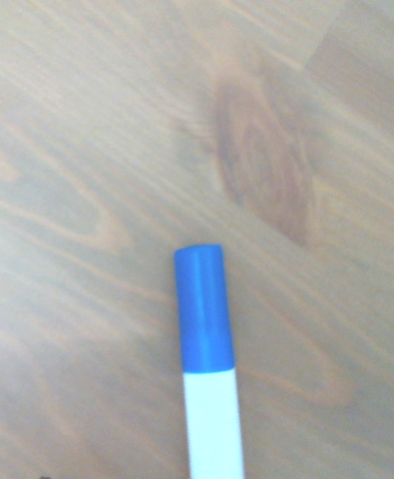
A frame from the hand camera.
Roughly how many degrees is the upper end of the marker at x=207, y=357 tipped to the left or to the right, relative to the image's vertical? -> To the left by 5 degrees.
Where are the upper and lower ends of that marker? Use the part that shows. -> x=197, y=245 and x=218, y=478
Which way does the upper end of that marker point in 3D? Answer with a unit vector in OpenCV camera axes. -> x=-0.08, y=-1.00, z=0.05
